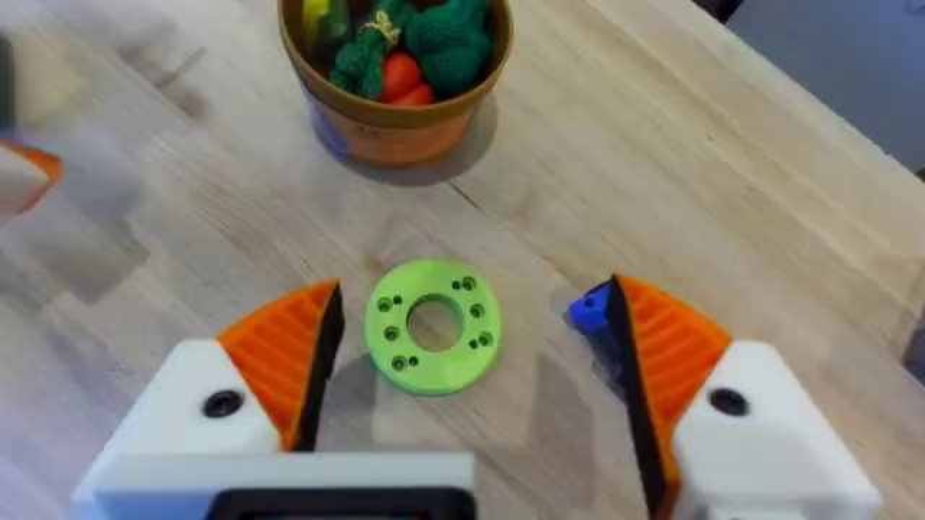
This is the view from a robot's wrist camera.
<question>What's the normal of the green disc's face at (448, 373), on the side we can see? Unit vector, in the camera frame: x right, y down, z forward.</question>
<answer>(0.18, -0.30, -0.94)</answer>
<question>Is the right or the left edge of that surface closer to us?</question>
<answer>the left edge</answer>
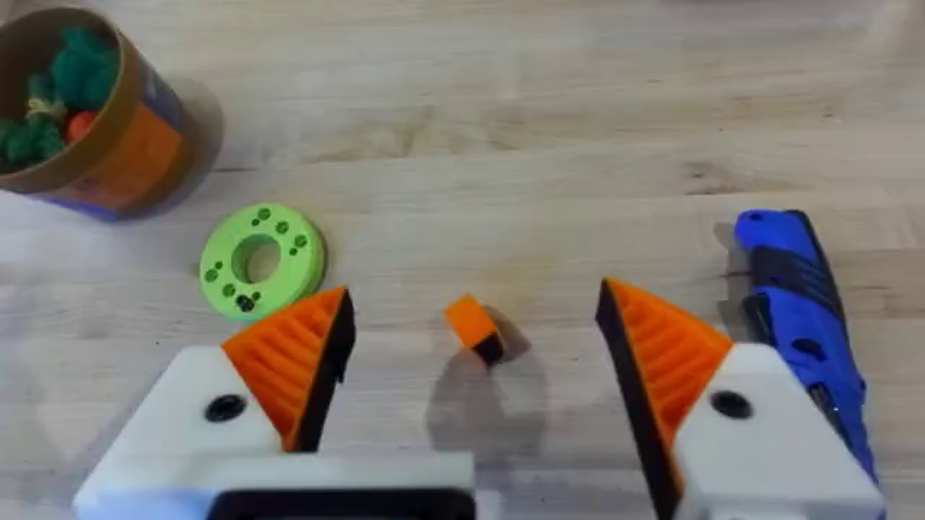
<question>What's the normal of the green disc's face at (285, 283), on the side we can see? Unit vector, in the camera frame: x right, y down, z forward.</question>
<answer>(-0.14, -0.29, -0.95)</answer>
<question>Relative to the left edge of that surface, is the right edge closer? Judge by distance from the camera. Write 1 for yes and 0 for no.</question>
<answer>1</answer>
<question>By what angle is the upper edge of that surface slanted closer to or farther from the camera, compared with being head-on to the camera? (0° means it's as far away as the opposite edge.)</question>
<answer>16° farther from the camera</answer>
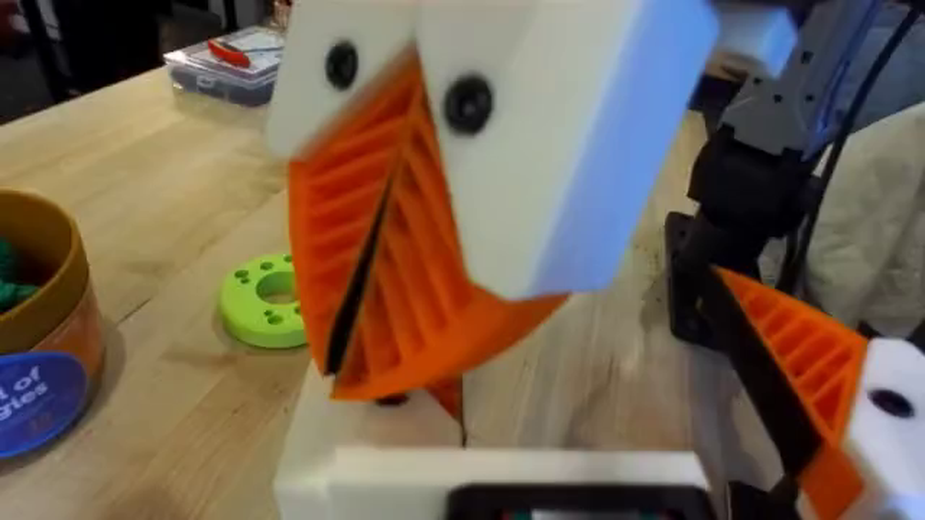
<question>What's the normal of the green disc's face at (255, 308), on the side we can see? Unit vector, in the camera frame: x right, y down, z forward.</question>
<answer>(0.13, -0.79, -0.60)</answer>
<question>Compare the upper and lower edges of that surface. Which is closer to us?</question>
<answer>the lower edge</answer>
